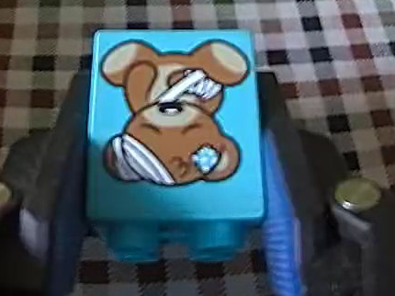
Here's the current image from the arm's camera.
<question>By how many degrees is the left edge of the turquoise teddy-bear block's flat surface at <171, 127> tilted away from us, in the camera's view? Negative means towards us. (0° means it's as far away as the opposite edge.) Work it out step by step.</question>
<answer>Normal (right, down, forward): [0.05, -0.27, -0.96]
Result: -1</answer>
